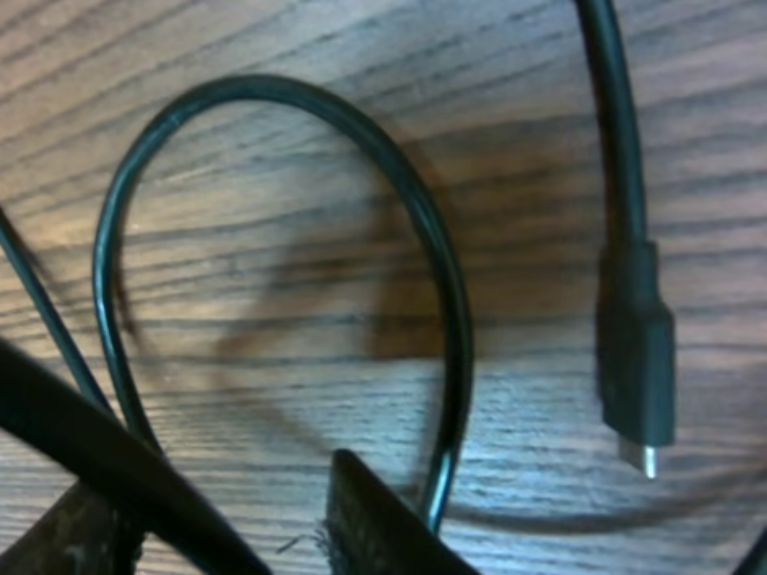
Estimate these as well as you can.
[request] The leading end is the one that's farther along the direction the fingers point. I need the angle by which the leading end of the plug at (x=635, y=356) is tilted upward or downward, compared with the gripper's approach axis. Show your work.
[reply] Ends: upper (x=627, y=242); lower (x=643, y=477)
Axis, lower to upper (right, down, forward): (-0.13, -0.97, -0.19)
Fingers: (-0.23, -0.43, 0.88)
Result: Up by 74 degrees
